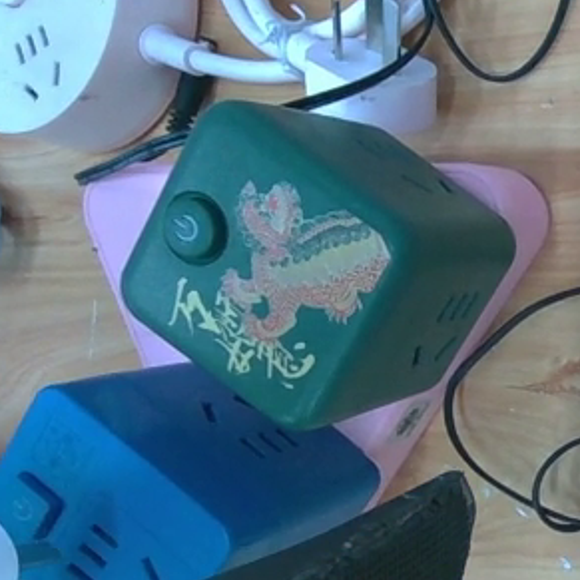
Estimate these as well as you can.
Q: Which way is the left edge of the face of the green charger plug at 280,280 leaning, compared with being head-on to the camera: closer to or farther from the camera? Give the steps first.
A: Normal (right, down, forward): x=-0.60, y=0.07, z=-0.79
Result: farther
